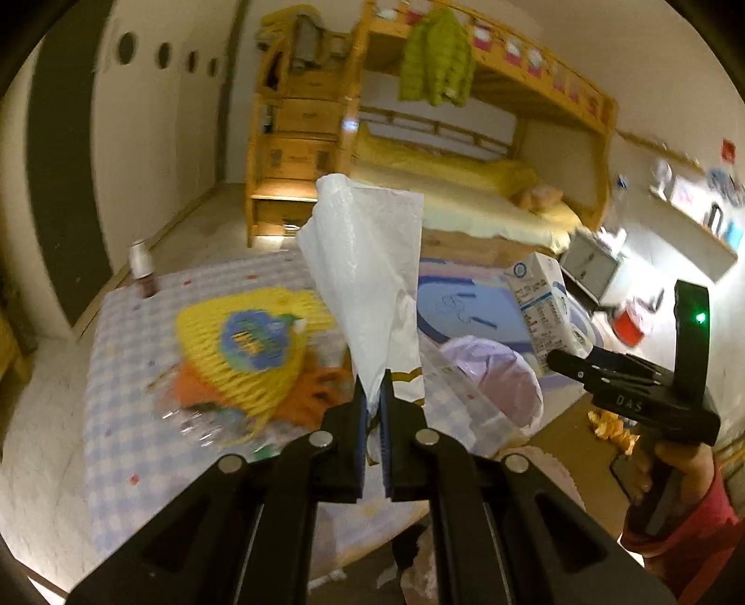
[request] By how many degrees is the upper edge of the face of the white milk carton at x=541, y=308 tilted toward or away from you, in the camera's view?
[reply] 1° toward.
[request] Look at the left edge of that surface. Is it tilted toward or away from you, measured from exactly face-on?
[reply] Away.
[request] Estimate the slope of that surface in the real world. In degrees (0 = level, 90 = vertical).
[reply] 77°.
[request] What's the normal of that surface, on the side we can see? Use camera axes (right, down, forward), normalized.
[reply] x=-0.79, y=0.00, z=-0.62
